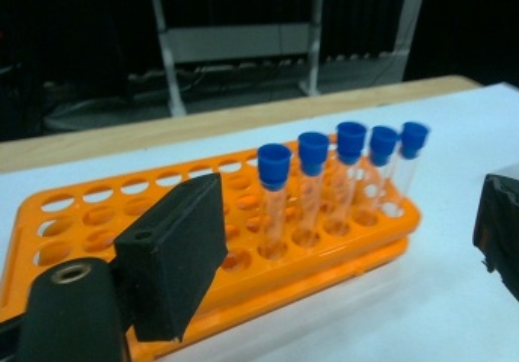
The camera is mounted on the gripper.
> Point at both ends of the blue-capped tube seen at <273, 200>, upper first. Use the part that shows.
<274, 144> and <272, 258>
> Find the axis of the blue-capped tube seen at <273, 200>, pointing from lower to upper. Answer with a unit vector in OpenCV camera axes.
[-0.02, -0.69, -0.72]
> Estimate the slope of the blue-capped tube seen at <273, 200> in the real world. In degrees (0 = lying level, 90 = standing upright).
82 degrees.
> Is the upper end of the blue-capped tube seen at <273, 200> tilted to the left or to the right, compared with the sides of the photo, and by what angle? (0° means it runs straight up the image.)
Right by 1 degree.
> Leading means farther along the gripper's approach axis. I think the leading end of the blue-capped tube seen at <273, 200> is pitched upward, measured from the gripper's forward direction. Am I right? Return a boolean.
False
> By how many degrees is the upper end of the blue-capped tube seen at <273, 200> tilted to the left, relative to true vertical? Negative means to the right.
0
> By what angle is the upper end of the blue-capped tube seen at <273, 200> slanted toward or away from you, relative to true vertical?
Toward by 8 degrees.
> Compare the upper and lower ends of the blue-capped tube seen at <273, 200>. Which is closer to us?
Upper.
